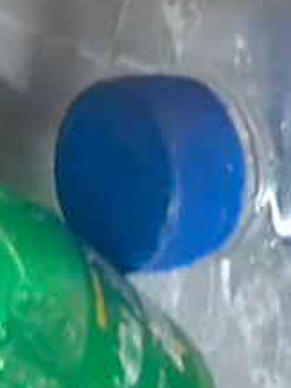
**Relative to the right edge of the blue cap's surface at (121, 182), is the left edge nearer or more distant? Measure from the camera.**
more distant

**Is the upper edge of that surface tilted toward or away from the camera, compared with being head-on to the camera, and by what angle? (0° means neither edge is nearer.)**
4° toward

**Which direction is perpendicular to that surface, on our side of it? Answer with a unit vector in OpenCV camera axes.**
x=-0.67, y=0.06, z=-0.74

